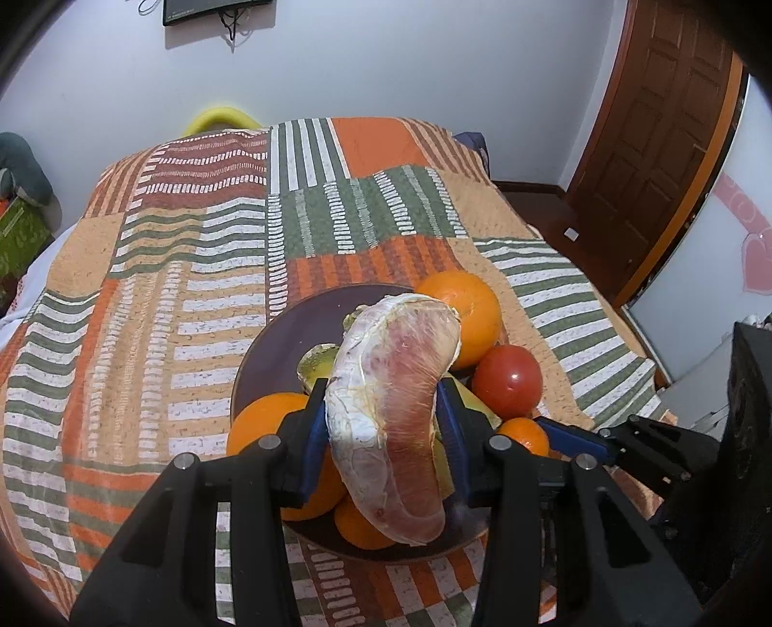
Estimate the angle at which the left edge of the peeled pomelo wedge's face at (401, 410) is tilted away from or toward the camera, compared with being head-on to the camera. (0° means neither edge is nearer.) toward the camera by 27°
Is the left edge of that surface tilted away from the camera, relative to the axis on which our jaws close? no
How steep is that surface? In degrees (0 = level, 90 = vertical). 22°
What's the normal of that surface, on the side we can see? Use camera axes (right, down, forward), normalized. x=0.42, y=-0.35, z=-0.84
